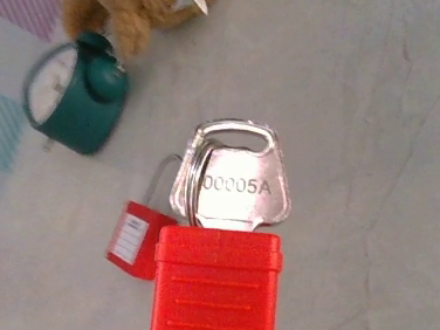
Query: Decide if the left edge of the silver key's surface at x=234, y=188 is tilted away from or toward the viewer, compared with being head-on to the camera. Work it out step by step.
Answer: Normal (right, down, forward): [0.16, -0.32, -0.93]
Result: toward
